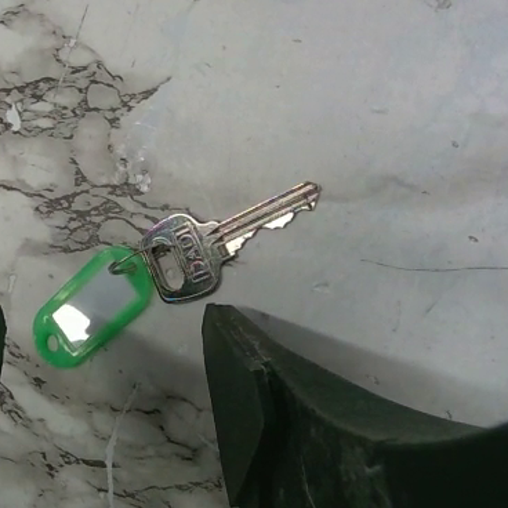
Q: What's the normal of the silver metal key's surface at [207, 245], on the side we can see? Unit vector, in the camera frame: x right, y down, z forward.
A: [-0.24, -0.01, -0.97]
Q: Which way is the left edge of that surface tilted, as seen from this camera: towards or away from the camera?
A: Away
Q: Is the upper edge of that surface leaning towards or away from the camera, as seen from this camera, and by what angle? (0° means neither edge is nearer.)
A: Away by 1°
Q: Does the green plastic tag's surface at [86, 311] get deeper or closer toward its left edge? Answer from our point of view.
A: Deeper
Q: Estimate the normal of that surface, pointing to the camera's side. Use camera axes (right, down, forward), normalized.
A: [-0.23, 0.01, -0.97]
